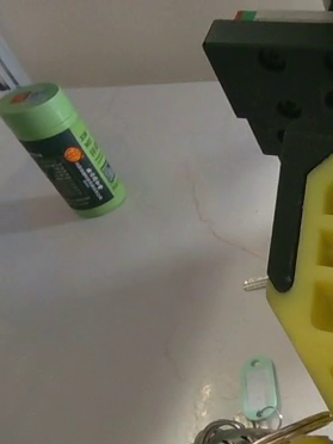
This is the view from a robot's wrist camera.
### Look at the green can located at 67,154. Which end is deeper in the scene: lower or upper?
Lower.

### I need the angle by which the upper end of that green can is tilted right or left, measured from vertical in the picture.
Left by 36 degrees.

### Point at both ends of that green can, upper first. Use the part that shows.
19,87 and 108,212

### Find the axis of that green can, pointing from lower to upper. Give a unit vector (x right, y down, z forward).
(-0.39, -0.73, -0.56)

